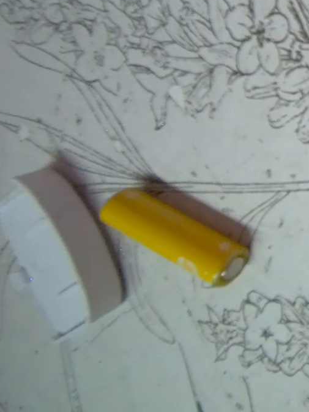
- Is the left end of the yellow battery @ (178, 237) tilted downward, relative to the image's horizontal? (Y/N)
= N
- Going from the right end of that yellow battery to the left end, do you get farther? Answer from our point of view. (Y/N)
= Y
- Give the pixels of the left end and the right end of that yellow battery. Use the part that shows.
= (110, 198) and (238, 273)
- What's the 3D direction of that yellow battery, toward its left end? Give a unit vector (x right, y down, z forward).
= x=-0.60, y=-0.47, z=0.65
